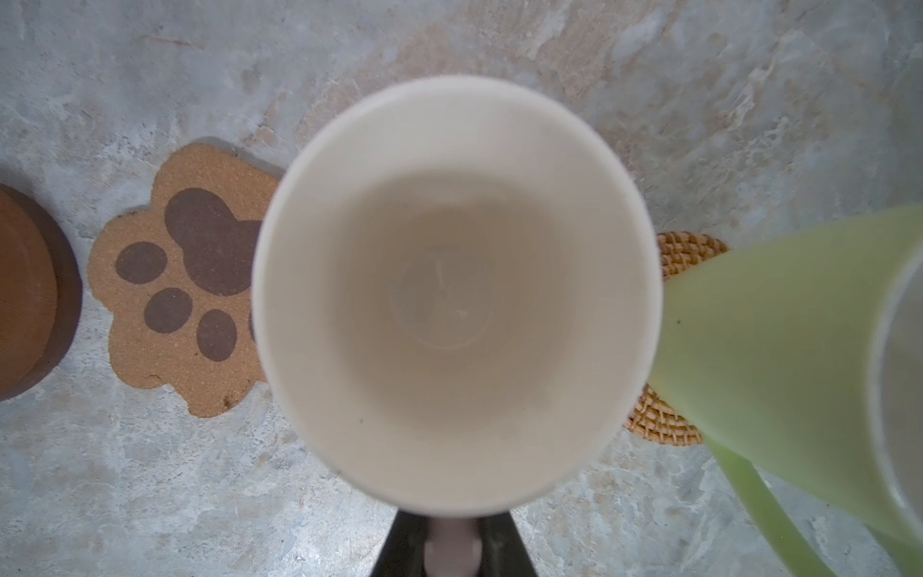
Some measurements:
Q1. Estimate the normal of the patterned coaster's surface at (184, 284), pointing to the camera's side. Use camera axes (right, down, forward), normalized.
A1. (0.04, -0.01, -1.00)

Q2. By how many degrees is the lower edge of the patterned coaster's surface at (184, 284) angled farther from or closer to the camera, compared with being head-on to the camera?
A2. 1 degree closer

